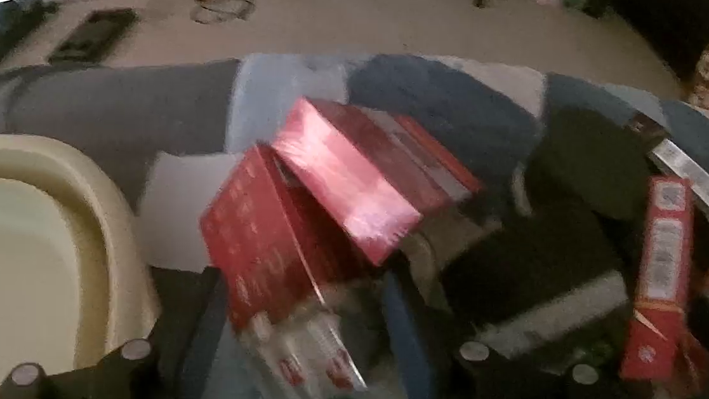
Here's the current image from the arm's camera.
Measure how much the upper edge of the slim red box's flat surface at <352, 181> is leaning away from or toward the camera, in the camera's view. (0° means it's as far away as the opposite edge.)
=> Away from the camera by 9°.
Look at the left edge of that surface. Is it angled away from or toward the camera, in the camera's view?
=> Away from the camera.
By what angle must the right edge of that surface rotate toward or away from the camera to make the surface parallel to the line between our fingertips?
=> Turn it away from the camera by 28°.
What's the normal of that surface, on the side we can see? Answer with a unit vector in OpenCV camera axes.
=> [-0.33, -0.10, -0.94]
